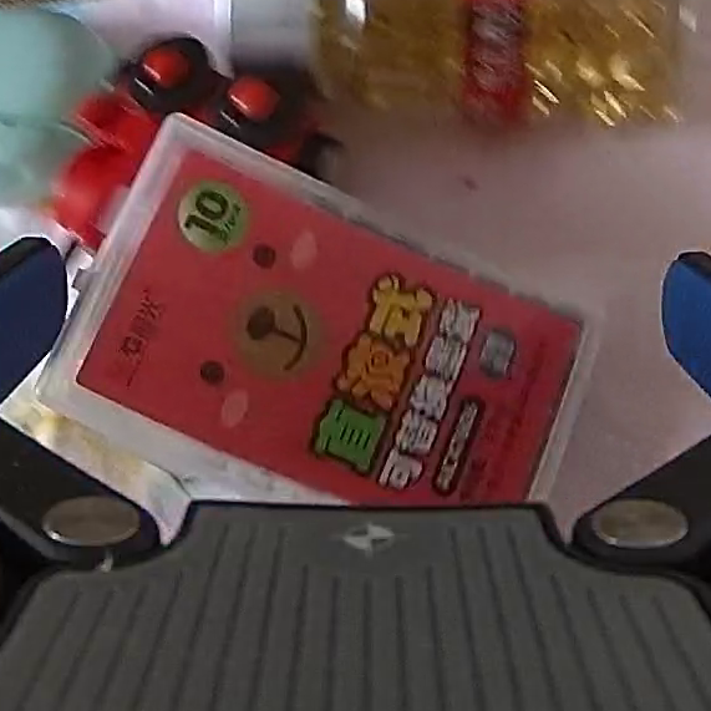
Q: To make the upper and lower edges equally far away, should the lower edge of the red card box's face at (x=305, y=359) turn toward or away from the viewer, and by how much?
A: Turn it 3° away from the viewer.
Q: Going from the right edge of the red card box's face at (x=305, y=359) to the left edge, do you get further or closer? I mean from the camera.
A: Closer.
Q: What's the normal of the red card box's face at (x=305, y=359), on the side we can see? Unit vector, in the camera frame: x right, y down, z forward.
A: [0.27, -0.06, -0.96]
